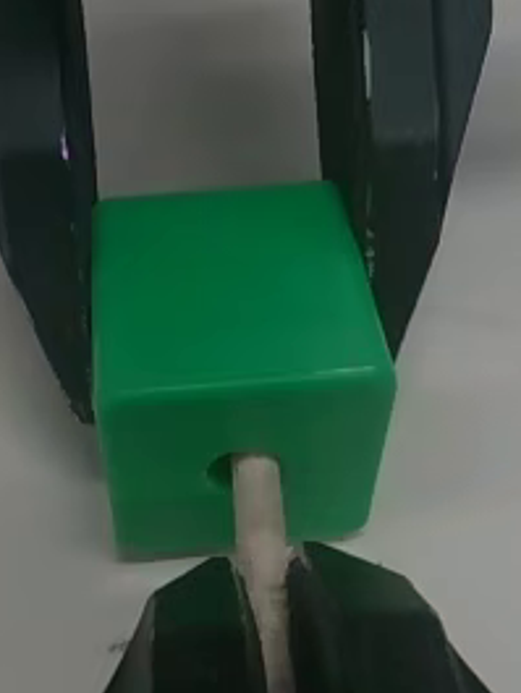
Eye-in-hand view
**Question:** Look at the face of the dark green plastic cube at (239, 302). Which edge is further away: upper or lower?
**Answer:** The upper edge.

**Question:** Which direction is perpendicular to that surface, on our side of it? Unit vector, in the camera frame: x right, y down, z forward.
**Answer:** (0.03, -0.69, -0.72)

